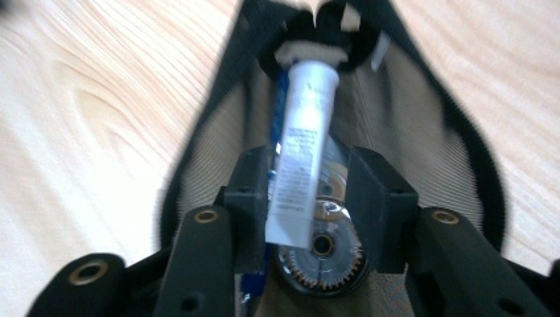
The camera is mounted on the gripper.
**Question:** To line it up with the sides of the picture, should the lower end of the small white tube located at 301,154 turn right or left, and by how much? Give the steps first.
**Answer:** Ends: lower 285,245; upper 317,61
Result: turn it 10° right

